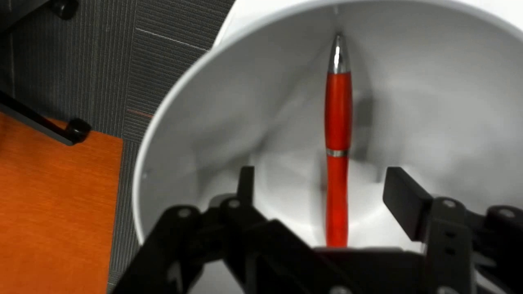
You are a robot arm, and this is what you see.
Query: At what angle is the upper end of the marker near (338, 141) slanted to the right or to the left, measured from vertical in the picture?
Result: Right by 1°.
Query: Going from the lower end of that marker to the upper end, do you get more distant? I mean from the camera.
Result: No.
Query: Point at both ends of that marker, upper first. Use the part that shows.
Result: (340, 33) and (336, 247)
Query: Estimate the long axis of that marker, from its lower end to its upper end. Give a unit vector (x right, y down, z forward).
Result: [-0.09, -0.91, -0.42]
